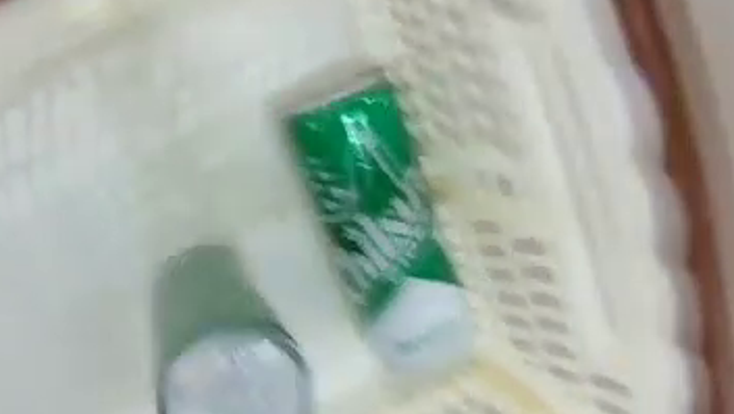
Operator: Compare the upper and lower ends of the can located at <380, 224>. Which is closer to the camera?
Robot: upper
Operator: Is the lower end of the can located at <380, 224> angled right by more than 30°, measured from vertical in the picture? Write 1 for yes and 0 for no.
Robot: 0
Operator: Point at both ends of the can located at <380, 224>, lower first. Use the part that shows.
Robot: <422, 373> and <333, 76>
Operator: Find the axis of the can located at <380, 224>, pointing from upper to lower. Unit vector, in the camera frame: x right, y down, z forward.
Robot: (0.28, 0.92, 0.27)
